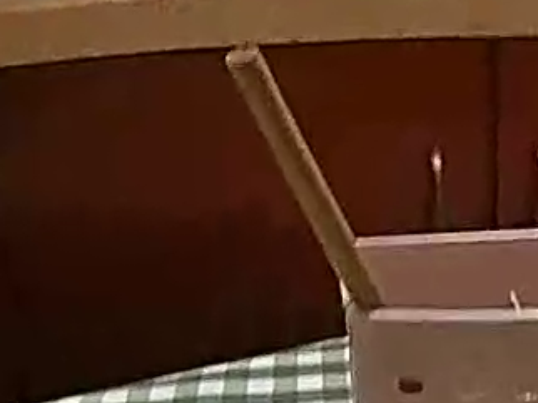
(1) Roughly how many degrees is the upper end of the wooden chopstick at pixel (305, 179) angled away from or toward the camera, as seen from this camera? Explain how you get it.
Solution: Ends: upper (237, 47); lower (373, 311)
Axis, lower to upper (right, down, forward): x=-0.42, y=-0.75, z=-0.51
Result: 31 deg toward
